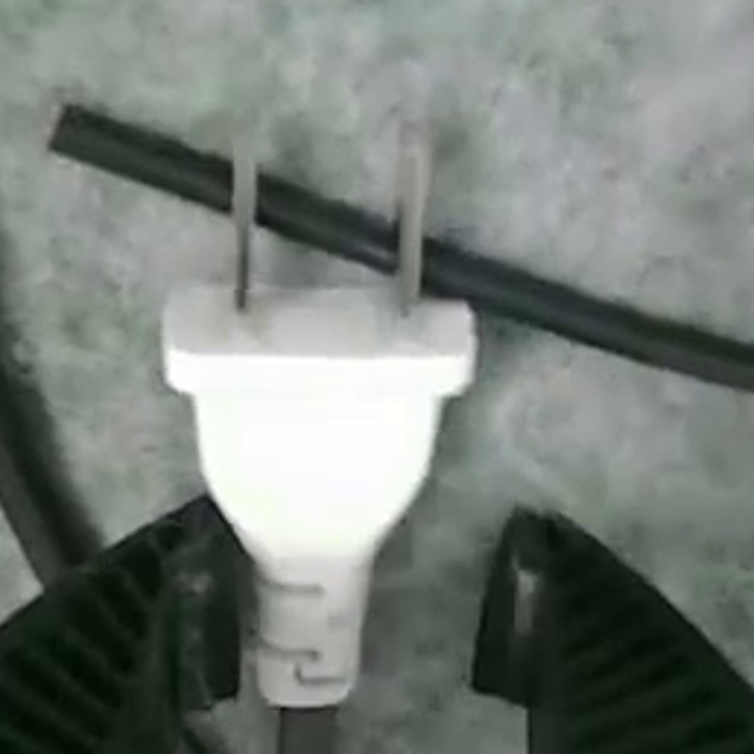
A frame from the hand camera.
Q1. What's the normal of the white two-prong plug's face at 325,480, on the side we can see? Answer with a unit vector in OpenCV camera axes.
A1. (0.01, 0.60, -0.80)

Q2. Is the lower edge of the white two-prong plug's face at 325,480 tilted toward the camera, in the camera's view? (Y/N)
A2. N

